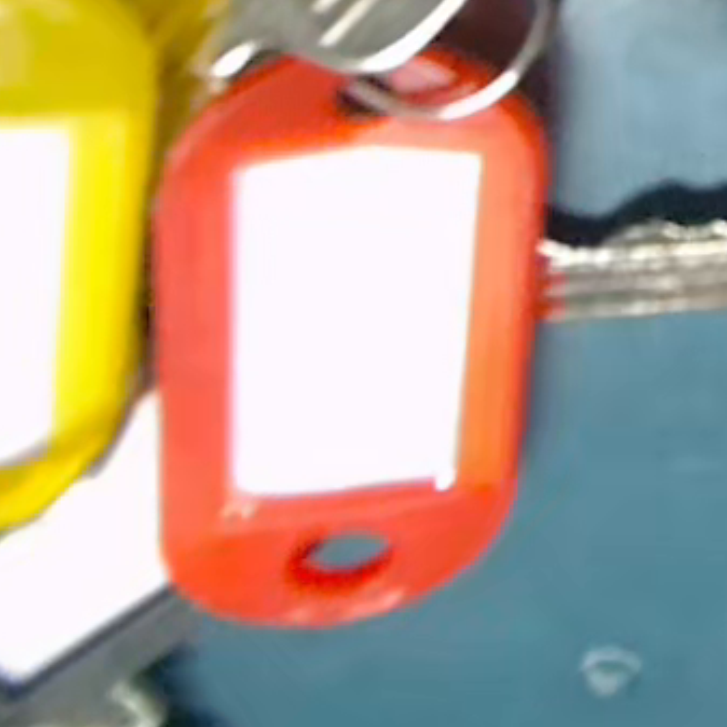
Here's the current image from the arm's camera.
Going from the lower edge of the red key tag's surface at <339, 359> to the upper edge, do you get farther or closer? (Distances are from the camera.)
closer
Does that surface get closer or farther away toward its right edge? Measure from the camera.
closer
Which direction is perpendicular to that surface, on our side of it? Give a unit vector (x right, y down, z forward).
[-0.15, 0.73, -0.67]
